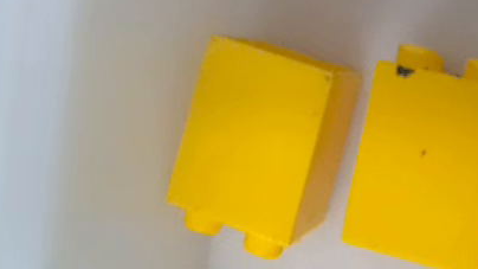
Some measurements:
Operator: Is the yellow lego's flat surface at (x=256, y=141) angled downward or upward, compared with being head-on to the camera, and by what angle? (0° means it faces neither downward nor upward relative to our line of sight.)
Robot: down by 5 degrees
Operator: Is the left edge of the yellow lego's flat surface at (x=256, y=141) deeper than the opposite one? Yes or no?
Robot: yes
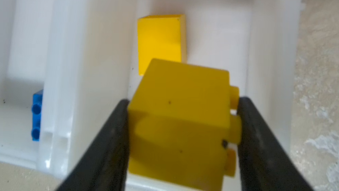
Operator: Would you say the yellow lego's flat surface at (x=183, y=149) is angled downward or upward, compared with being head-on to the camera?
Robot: down
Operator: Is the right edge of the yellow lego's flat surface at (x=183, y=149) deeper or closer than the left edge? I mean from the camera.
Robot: closer
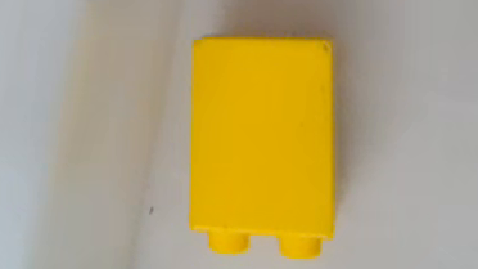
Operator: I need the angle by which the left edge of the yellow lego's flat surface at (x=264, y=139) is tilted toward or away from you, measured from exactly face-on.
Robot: away by 7 degrees
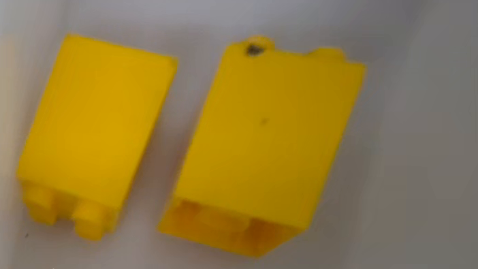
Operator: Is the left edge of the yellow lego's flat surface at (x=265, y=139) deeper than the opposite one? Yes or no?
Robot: no
